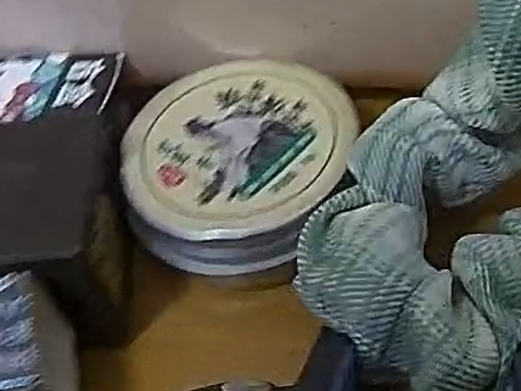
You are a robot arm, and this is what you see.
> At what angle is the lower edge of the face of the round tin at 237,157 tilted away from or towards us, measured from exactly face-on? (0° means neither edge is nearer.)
Towards by 41 deg.
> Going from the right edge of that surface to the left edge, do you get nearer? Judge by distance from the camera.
No.
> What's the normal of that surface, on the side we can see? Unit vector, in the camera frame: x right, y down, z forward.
(-0.18, -0.61, -0.77)
